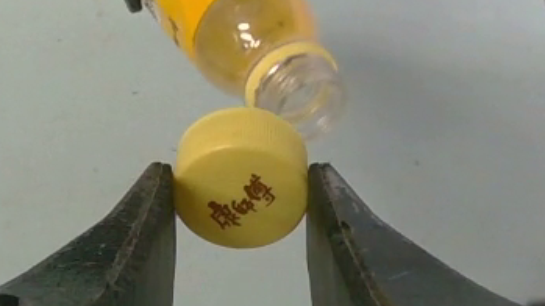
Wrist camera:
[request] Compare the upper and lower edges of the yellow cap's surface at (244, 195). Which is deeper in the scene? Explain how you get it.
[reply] Normal (right, down, forward): (0.03, 0.49, -0.87)
Result: lower
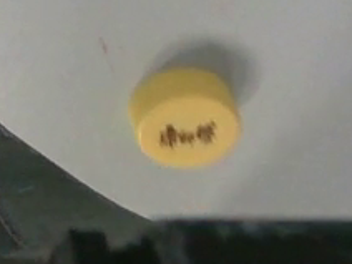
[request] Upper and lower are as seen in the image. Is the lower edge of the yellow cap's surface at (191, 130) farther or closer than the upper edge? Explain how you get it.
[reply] Normal (right, down, forward): (0.17, 0.64, -0.75)
Result: farther
